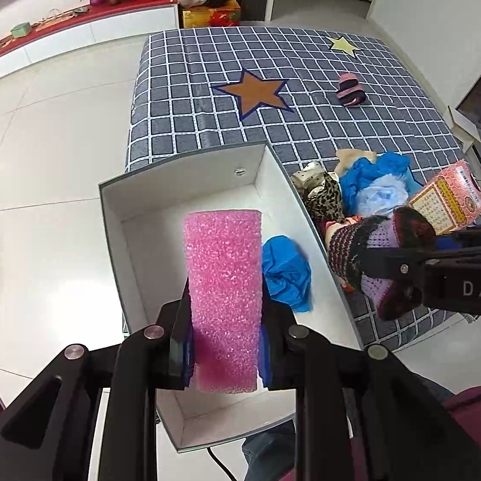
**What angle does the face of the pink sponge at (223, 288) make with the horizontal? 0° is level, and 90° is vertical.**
25 deg

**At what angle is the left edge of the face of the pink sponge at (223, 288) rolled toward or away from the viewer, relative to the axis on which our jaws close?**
1 deg away

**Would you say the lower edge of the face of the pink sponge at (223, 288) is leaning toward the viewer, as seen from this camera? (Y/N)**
N

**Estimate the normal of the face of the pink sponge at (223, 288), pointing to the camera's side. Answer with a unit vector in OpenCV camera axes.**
x=0.06, y=0.13, z=-0.99

